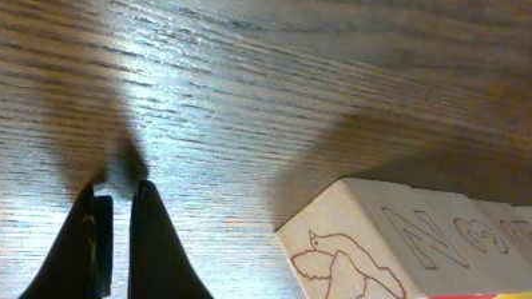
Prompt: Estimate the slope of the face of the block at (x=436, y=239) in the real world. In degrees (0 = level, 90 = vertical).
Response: 86 degrees

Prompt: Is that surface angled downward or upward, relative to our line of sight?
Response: up

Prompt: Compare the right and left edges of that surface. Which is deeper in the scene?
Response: right

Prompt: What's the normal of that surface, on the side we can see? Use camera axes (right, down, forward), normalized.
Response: [0.62, -0.59, -0.52]

